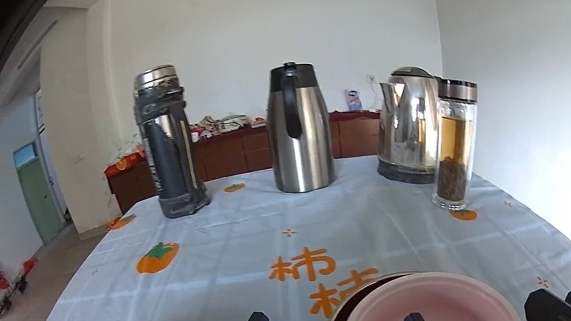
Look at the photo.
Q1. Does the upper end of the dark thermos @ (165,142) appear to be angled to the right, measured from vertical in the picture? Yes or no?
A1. no

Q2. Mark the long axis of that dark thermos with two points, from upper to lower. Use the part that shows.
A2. (152,68) and (188,216)

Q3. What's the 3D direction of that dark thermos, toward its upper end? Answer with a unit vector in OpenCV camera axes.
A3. (-0.17, -0.96, -0.22)

